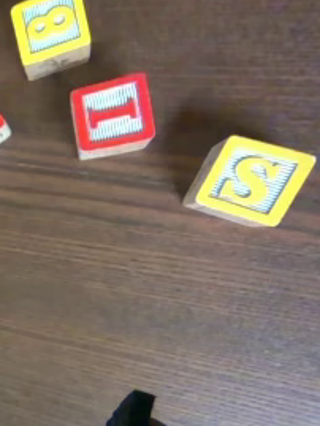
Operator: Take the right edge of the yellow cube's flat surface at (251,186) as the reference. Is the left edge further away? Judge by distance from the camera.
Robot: No.
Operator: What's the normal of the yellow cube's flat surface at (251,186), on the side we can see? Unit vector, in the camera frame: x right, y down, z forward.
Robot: (0.12, -0.01, -0.99)
